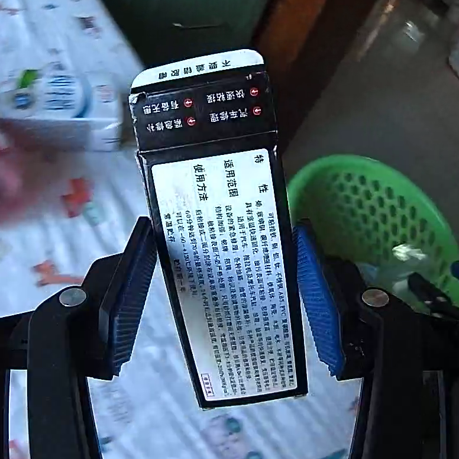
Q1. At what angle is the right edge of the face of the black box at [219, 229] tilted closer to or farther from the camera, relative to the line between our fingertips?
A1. closer by 1°

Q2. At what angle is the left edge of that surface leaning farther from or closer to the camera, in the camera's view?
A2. farther by 1°

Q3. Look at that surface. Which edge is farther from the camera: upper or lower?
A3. lower

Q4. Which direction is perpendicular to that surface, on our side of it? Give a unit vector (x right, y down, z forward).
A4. x=0.01, y=0.25, z=-0.97

